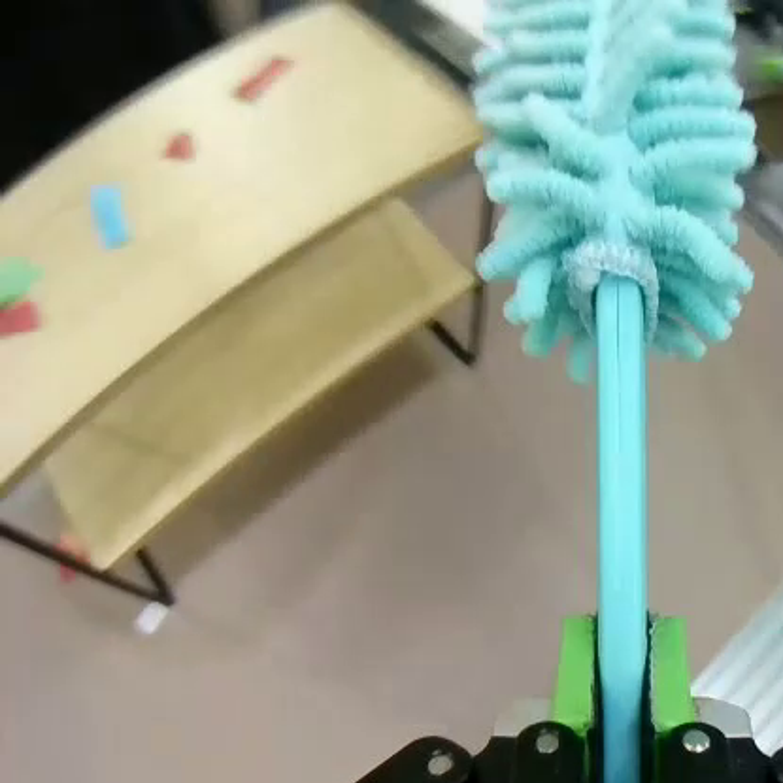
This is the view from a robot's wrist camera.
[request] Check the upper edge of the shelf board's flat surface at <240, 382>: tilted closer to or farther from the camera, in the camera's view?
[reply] Farther from the camera
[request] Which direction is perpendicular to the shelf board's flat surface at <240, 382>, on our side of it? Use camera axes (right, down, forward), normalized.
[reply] x=-0.07, y=-0.42, z=-0.91
